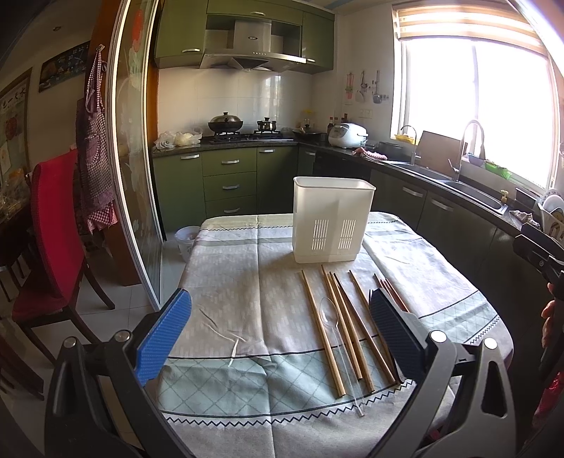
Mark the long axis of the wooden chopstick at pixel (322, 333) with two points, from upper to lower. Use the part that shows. (301, 270) and (343, 396)
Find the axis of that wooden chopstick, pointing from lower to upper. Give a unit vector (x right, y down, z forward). [-0.14, -0.47, 0.87]
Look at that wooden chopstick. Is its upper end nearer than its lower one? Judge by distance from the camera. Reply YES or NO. NO
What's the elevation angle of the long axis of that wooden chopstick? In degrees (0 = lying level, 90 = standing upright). 0°.
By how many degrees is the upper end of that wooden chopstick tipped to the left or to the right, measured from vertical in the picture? Left by 18°.
